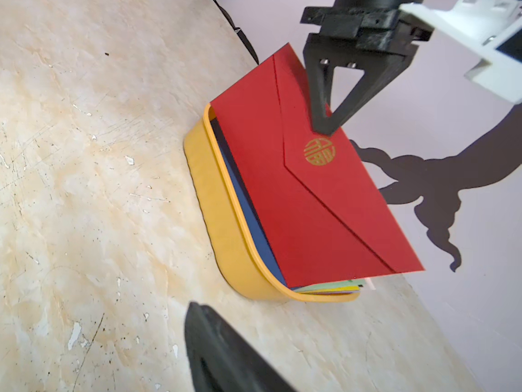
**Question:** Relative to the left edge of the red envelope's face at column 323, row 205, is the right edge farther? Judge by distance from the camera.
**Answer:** no

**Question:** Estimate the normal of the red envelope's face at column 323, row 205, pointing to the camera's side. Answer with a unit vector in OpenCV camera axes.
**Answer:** x=-0.44, y=0.02, z=-0.90

